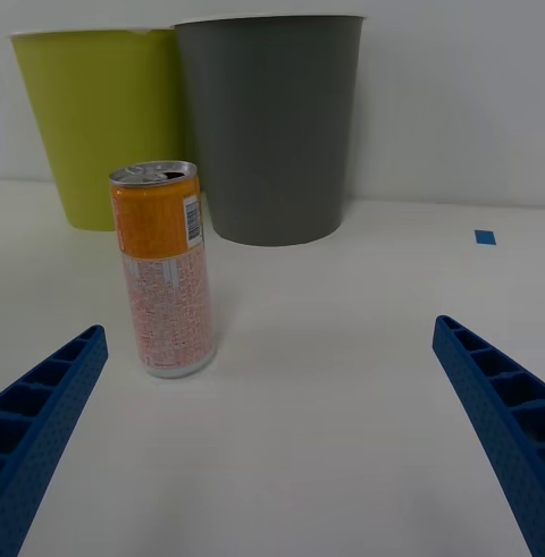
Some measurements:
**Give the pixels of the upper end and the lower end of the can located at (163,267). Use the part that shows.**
(148,162) and (179,376)

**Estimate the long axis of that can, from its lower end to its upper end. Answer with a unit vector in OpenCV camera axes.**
[-0.04, -0.87, -0.49]

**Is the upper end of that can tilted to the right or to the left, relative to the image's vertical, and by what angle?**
Left by 8°.

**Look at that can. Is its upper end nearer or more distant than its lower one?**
Nearer.

